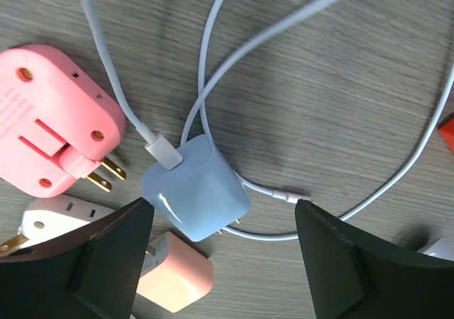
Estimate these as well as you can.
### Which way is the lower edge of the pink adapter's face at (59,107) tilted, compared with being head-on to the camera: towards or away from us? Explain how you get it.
Normal (right, down, forward): (0.10, 0.50, -0.86)
Result: away from us

